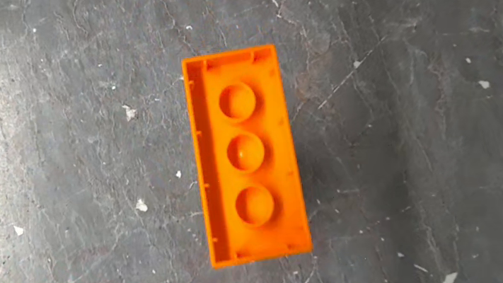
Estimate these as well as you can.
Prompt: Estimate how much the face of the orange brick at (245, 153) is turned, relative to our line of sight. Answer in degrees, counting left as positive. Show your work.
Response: Normal (right, down, forward): [0.05, -0.14, -0.99]
Result: -2

